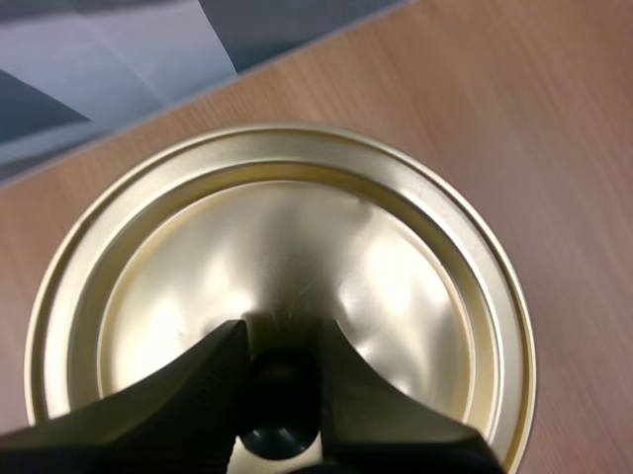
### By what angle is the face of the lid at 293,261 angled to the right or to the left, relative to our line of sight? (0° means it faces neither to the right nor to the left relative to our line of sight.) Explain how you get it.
Normal (right, down, forward): x=-0.01, y=-0.06, z=-1.00
Result: 4 deg to the left

